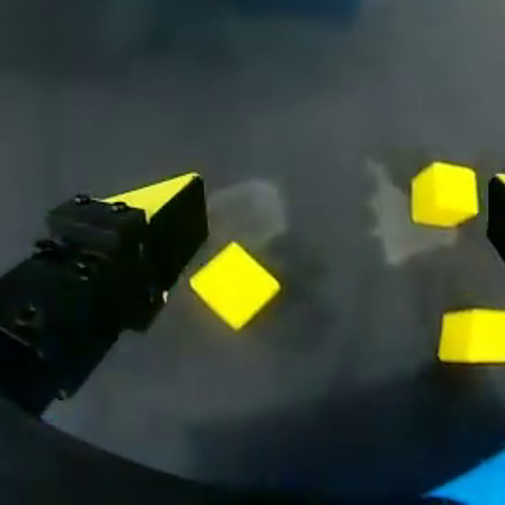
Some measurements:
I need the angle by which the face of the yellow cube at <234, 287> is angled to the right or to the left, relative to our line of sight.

to the right by 2 deg

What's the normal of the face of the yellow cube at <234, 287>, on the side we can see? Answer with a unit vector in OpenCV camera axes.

x=0.09, y=-0.20, z=-0.98

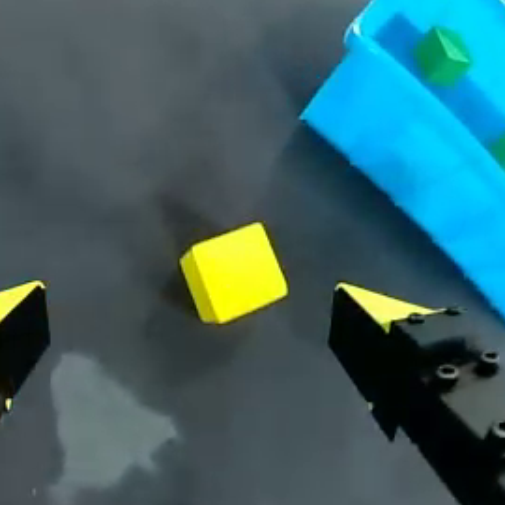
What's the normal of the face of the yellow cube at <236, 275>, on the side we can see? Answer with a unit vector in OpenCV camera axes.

x=0.32, y=-0.16, z=-0.93

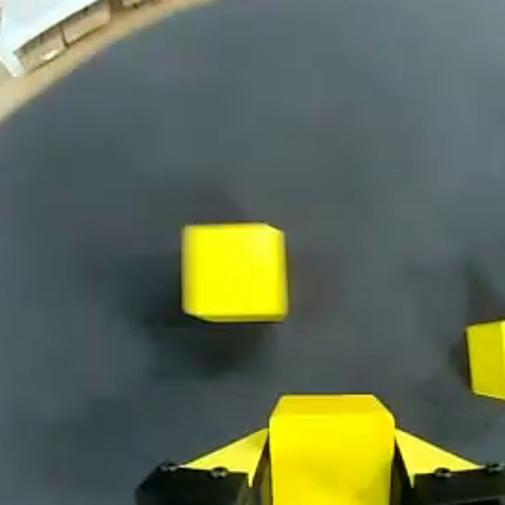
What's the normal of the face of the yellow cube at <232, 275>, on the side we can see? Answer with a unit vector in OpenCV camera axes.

x=-0.05, y=-0.20, z=-0.98

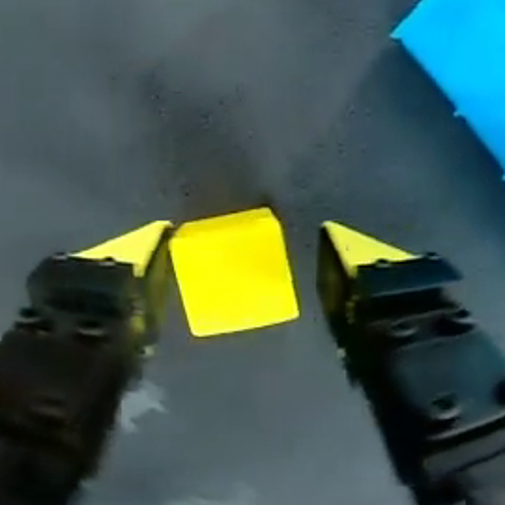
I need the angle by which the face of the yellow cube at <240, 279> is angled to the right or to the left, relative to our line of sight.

to the right by 1 deg

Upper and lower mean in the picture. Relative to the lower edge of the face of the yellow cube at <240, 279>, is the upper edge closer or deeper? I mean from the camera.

closer

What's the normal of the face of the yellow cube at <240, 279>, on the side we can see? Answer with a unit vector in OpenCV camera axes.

x=0.04, y=0.23, z=-0.97

